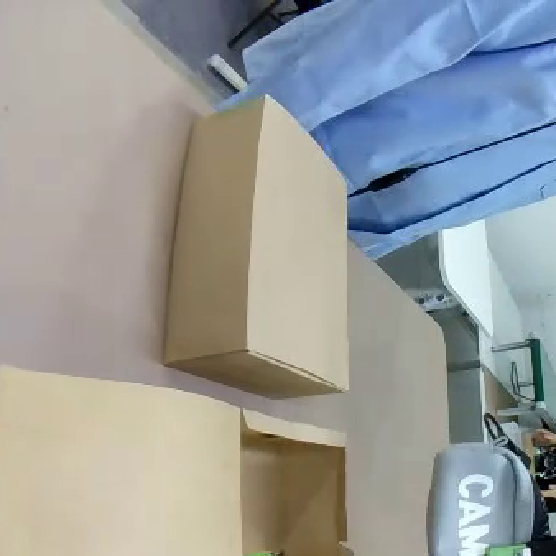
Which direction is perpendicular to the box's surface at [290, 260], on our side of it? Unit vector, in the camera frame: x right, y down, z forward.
(0.85, -0.17, -0.50)
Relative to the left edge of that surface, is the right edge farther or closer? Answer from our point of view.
farther
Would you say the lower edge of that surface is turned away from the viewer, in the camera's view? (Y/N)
N
